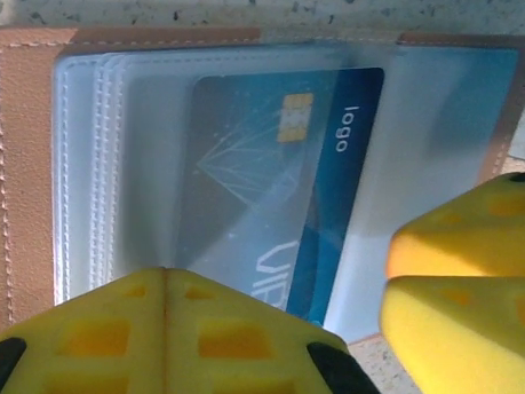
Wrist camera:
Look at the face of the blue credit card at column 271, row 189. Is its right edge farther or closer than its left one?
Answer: farther
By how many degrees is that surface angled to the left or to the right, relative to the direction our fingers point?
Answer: 27° right
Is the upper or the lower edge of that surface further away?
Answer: lower
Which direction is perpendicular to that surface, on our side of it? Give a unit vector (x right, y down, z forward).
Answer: x=0.60, y=0.45, z=-0.66
